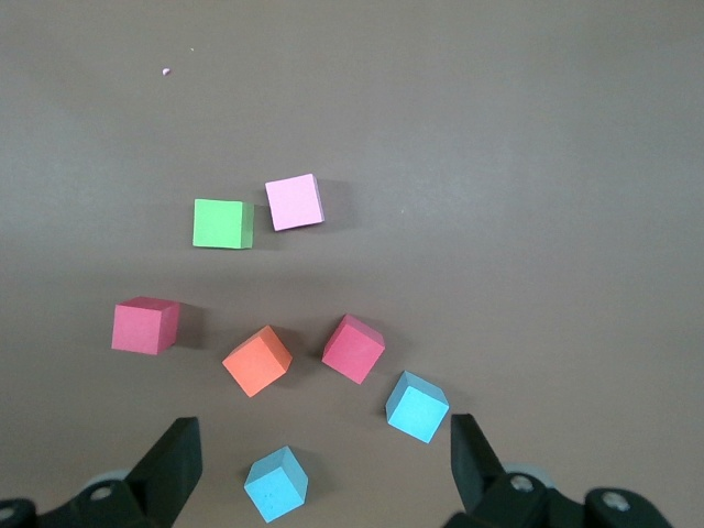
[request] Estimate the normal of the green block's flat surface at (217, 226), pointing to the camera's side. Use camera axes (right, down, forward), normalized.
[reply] (-0.01, 0.12, -0.99)
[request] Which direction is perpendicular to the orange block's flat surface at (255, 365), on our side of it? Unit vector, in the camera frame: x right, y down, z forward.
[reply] (-0.03, 0.09, -1.00)
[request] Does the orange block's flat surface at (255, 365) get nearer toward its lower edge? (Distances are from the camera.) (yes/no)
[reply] no
